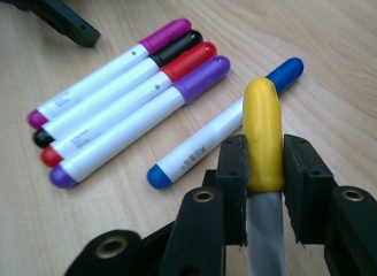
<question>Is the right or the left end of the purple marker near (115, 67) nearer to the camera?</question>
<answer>left</answer>
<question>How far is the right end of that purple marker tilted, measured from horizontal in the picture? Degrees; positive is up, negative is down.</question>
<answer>33</answer>
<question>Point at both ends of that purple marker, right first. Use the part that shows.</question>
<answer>(189, 20) and (29, 123)</answer>
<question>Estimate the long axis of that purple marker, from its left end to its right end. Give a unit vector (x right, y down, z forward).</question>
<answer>(0.72, -0.65, 0.23)</answer>
